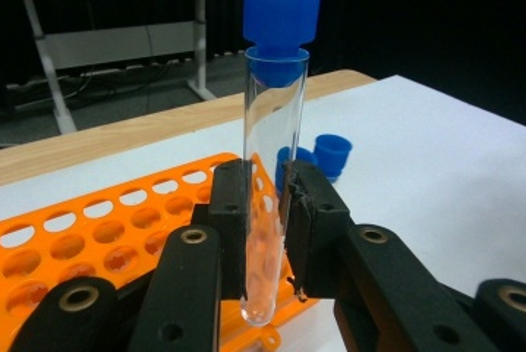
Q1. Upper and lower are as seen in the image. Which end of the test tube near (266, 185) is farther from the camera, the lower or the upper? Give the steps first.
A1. Ends: lower (259, 325); upper (272, 48)
Axis, upper to lower (right, down, forward): x=-0.03, y=0.84, z=0.53
Result: lower

